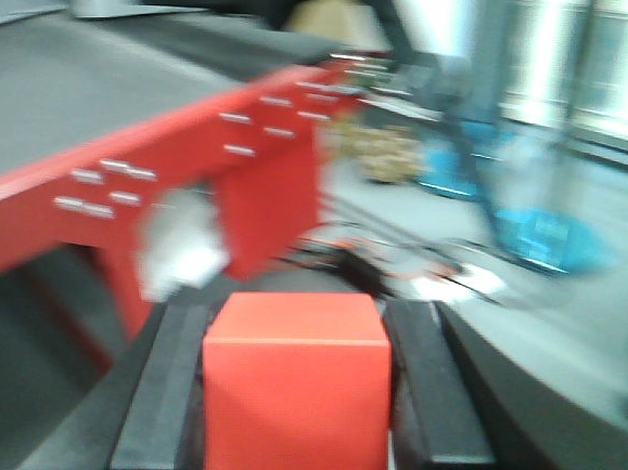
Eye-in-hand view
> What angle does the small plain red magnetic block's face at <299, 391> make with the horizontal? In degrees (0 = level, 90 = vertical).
66°
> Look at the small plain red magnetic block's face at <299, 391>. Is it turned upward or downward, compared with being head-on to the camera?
downward
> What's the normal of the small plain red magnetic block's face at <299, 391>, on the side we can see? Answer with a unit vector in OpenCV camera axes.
x=0.01, y=0.24, z=-0.97
